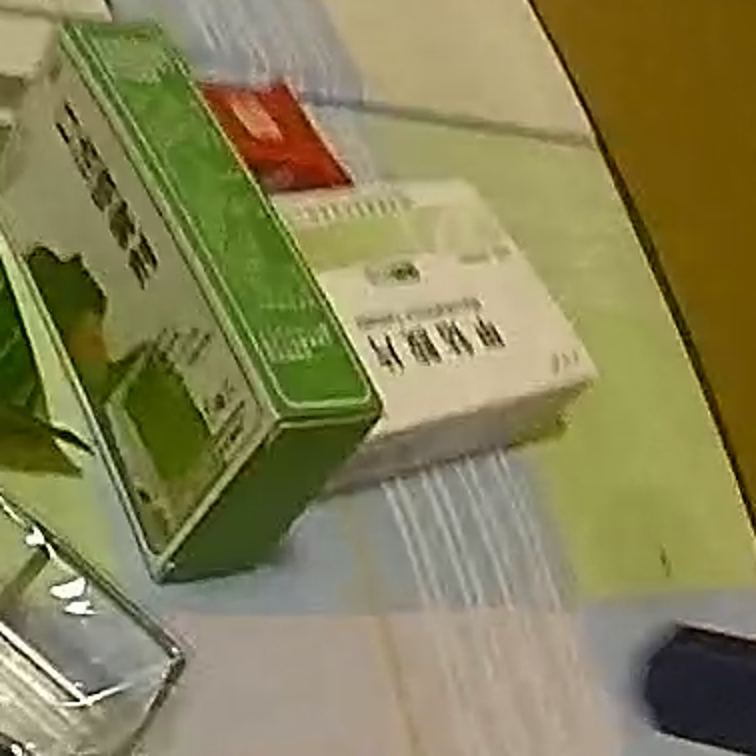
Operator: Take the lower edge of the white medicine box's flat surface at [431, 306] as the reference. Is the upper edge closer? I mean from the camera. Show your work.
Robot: Normal (right, down, forward): x=0.53, y=-0.60, z=-0.60
Result: Nope
